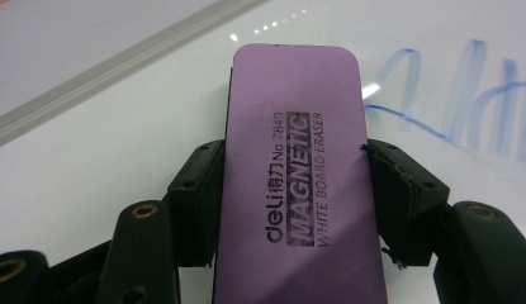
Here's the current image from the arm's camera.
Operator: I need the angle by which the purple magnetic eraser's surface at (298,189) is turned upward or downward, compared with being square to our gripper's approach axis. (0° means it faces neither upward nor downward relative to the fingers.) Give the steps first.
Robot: Normal (right, down, forward): [-0.01, -0.34, -0.94]
Fingers: [0.02, -0.32, 0.95]
Result: upward by 38 deg
